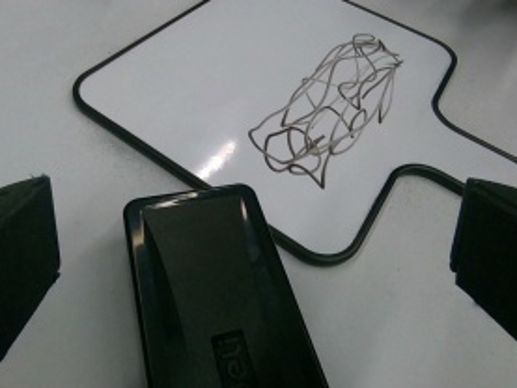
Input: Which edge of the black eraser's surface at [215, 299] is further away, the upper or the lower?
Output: the upper edge
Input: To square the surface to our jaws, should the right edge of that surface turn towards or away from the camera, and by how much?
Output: turn it 7° towards the camera
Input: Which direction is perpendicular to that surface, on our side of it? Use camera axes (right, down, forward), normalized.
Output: [0.19, -0.56, -0.81]
